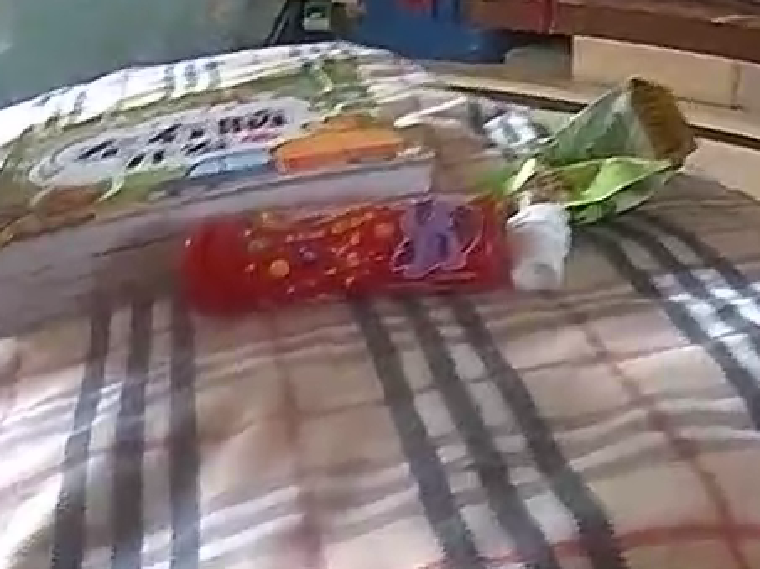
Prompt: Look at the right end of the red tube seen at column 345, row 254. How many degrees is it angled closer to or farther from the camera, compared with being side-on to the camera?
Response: closer by 8°

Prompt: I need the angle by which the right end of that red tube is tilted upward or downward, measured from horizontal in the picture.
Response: up by 6°

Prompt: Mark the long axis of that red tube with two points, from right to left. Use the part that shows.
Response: column 513, row 240 and column 179, row 278

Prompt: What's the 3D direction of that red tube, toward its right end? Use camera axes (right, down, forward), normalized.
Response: x=0.99, y=-0.09, z=-0.11

